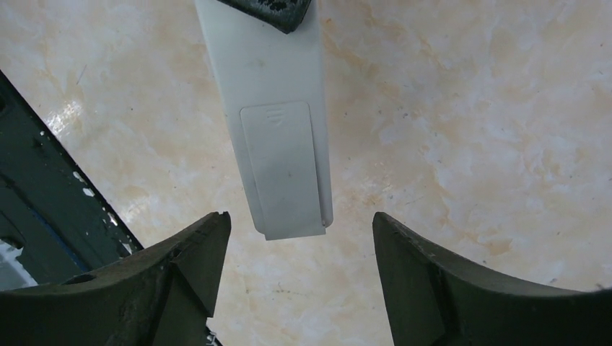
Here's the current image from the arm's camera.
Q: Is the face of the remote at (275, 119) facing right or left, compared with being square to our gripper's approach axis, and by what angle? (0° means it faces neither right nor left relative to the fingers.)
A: 3 degrees right
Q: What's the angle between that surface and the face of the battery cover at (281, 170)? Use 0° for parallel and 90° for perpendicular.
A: 0 degrees
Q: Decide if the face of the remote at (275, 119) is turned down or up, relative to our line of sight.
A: down
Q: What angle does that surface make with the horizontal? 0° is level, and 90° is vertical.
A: 21 degrees
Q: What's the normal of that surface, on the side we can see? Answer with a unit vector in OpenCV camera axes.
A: (0.06, 0.55, -0.83)
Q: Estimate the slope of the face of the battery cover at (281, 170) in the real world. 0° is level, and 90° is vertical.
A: 21 degrees
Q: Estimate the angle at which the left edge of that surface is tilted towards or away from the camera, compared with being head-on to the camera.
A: 0 degrees
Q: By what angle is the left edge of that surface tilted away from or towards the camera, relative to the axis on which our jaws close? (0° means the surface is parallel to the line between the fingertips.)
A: 3 degrees towards
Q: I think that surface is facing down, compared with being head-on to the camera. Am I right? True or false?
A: true
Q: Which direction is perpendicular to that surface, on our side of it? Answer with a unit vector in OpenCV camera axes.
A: (0.06, 0.55, -0.83)
